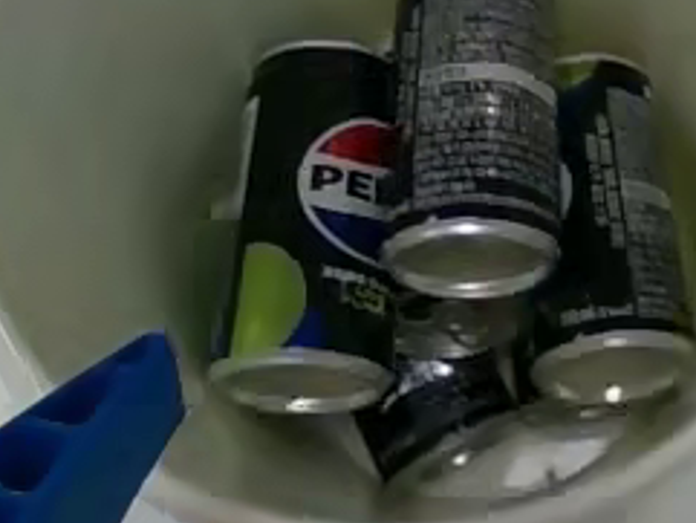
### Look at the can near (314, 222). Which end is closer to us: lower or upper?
lower

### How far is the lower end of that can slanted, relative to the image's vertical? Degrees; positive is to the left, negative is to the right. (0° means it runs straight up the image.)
5

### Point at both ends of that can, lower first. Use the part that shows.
(298, 411) and (329, 42)

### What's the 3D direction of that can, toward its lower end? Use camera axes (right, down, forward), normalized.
x=-0.04, y=0.93, z=-0.35

